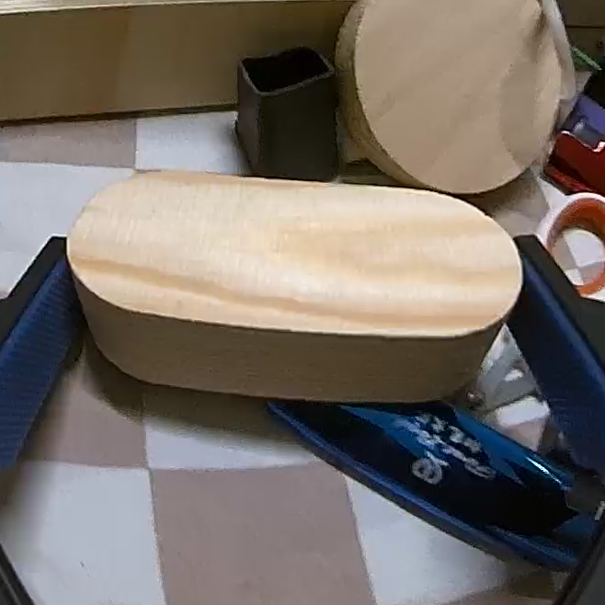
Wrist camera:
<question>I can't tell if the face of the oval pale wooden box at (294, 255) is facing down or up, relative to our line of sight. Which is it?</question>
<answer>Up</answer>
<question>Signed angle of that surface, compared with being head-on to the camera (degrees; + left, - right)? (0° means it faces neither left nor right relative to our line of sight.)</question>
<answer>-5</answer>
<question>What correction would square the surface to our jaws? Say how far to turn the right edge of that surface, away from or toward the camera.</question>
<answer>Turn it 3° toward the camera</answer>
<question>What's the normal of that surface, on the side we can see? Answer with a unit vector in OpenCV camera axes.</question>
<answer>x=0.09, y=-0.52, z=-0.85</answer>
